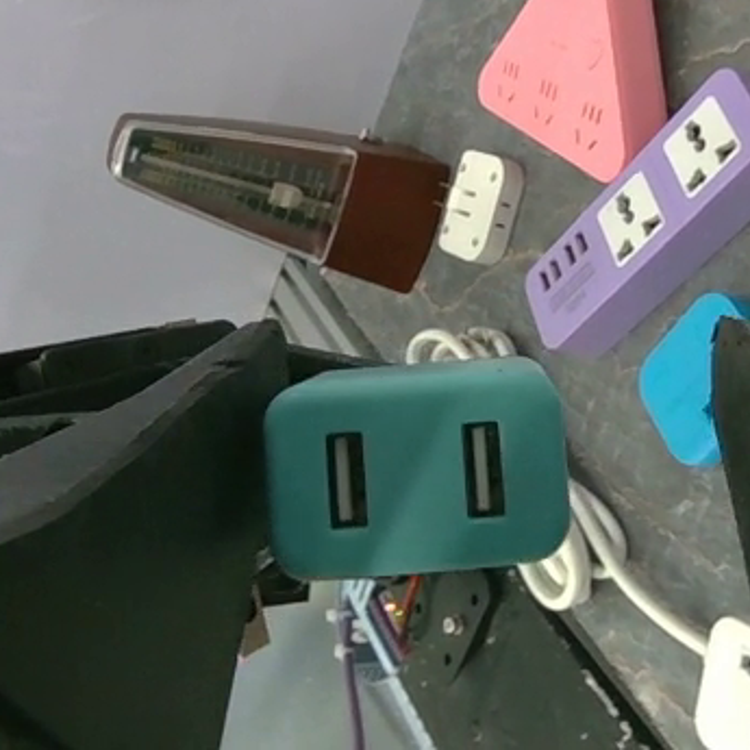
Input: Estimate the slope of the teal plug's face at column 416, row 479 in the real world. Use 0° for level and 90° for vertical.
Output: 57°.
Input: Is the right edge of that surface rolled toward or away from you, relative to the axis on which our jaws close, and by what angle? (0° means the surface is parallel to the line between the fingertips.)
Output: Away by 2°.
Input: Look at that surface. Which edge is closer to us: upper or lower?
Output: Upper.
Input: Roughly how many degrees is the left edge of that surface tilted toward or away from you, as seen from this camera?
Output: Away by 4°.
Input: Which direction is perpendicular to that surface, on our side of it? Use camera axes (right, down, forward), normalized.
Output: [-0.11, 0.14, -0.98]
